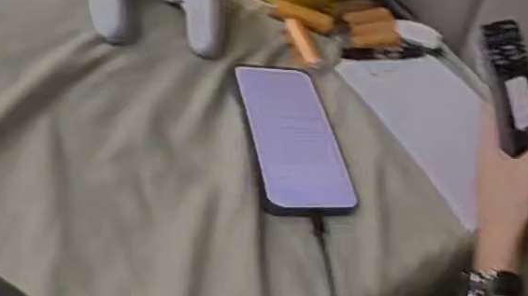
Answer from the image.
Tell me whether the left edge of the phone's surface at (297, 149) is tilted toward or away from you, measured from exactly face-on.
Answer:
Toward
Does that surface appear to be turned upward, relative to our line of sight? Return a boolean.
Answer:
True
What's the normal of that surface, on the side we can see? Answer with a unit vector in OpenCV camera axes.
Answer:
[0.29, -0.70, -0.66]
